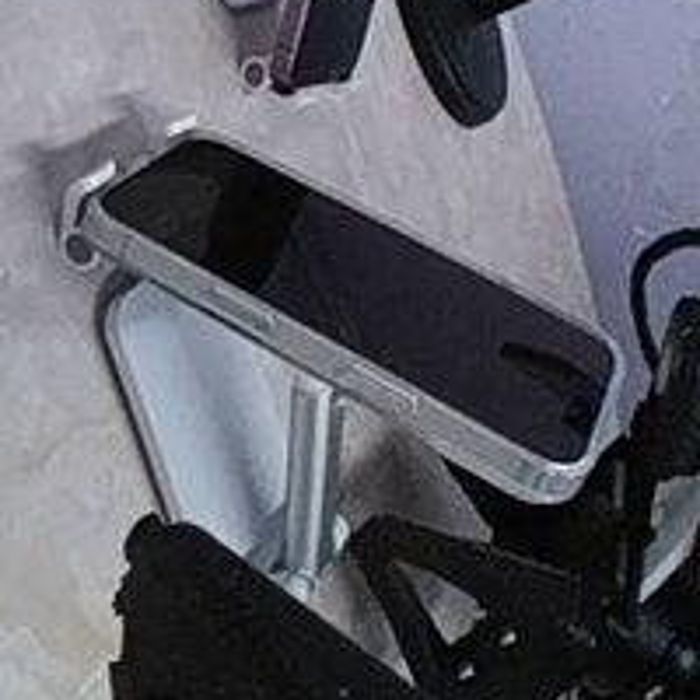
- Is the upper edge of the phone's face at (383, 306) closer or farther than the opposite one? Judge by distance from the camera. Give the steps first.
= Normal (right, down, forward): (0.29, -0.75, -0.59)
Result: Farther
